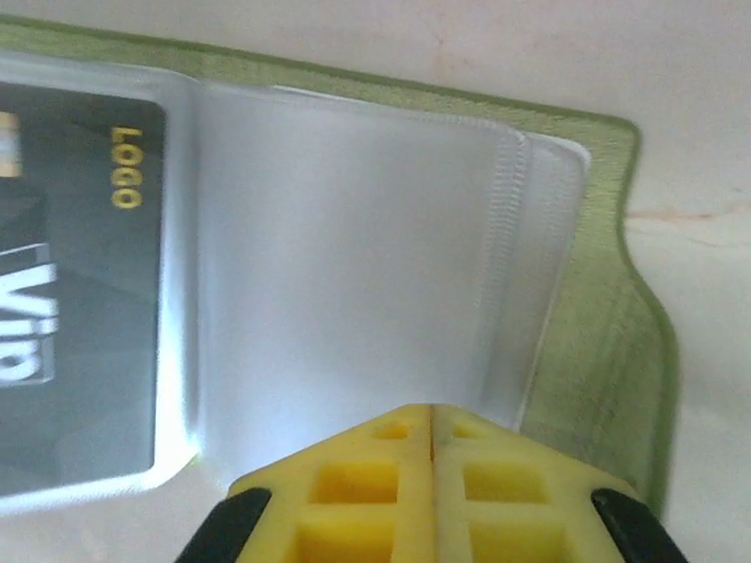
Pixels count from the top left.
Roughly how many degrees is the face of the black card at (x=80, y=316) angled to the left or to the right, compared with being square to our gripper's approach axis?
35° right
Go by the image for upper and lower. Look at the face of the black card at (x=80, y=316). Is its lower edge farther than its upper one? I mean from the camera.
Yes
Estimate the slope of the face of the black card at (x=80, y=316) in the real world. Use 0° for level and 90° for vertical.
55°
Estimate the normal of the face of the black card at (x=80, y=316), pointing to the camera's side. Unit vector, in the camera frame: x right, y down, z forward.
x=0.50, y=0.41, z=-0.77
